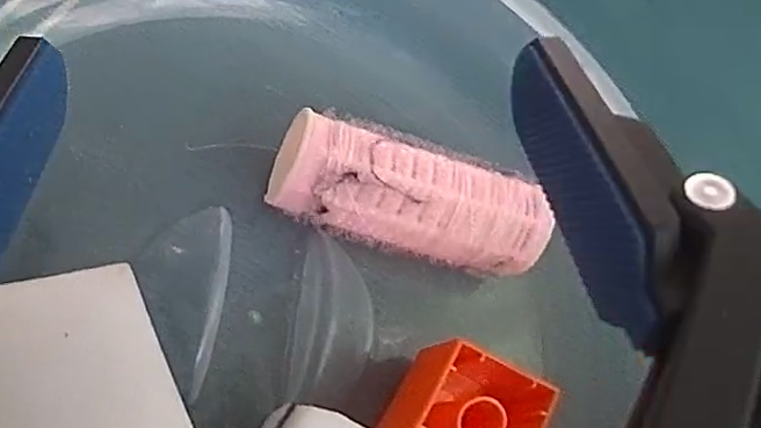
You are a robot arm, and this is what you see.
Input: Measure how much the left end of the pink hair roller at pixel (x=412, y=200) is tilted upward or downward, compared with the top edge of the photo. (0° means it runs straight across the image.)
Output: upward by 18 deg
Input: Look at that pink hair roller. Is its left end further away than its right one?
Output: no
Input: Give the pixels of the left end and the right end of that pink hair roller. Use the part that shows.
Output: (x=277, y=153) and (x=550, y=239)
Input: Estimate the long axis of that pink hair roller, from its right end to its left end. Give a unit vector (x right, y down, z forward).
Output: (-0.89, -0.31, -0.35)
